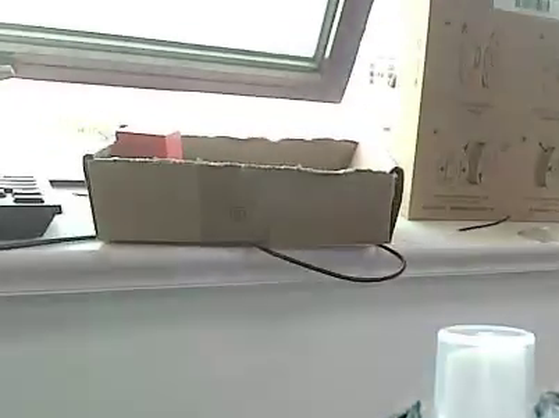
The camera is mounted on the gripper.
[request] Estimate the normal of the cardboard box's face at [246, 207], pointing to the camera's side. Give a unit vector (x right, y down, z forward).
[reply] (0.02, 0.37, -0.93)
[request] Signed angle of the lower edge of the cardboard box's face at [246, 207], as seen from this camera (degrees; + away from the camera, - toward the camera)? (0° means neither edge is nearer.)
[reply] 22
